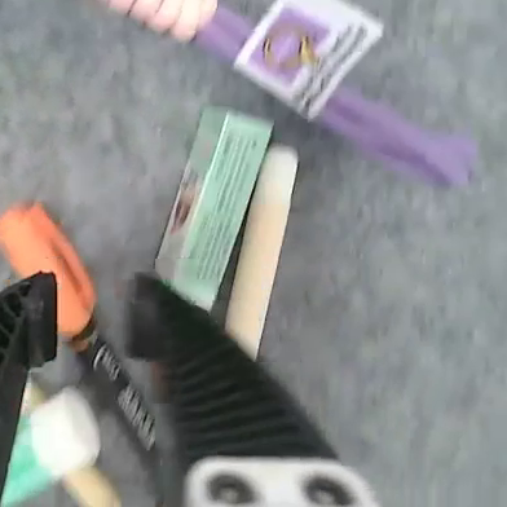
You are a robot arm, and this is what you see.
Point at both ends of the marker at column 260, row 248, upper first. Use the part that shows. column 283, row 146 and column 237, row 352
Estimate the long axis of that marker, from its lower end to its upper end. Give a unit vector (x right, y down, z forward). (0.22, -0.96, -0.19)
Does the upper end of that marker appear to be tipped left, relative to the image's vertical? No
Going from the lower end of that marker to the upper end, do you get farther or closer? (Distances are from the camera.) Closer
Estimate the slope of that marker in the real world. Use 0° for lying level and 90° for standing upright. 1°
